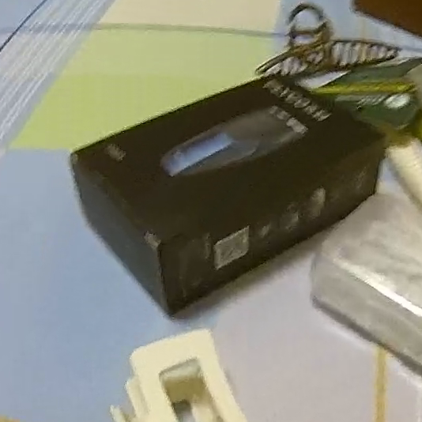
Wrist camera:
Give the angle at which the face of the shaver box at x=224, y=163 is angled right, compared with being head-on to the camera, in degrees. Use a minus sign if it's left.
0

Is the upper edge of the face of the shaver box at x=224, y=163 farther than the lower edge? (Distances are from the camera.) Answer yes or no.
yes

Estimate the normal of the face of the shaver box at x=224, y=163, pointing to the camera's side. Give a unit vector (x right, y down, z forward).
x=-0.02, y=-0.72, z=-0.70

